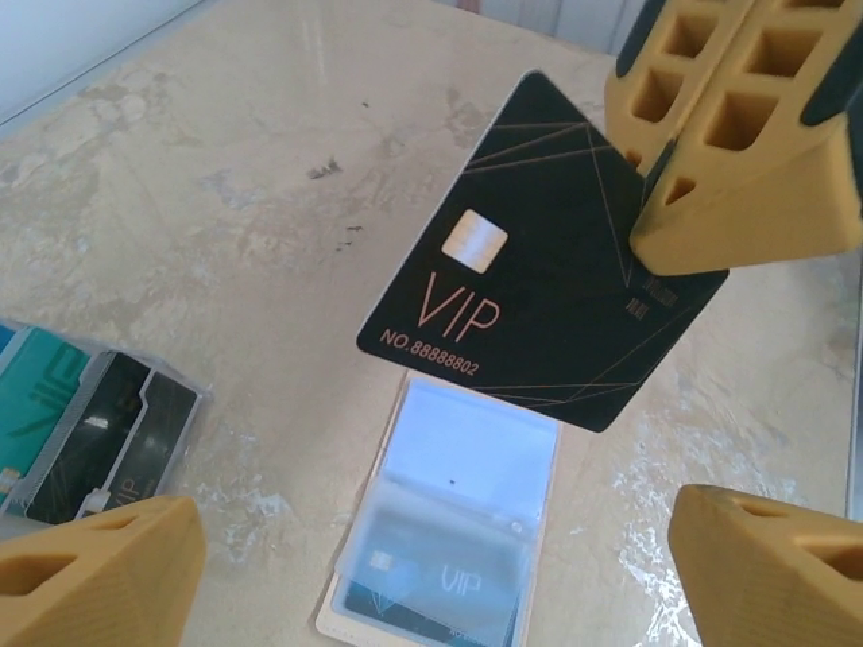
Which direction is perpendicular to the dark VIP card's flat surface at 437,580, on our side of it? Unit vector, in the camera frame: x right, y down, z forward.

(0.05, -0.55, -0.84)

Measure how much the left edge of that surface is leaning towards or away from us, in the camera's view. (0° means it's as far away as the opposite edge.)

3 degrees towards

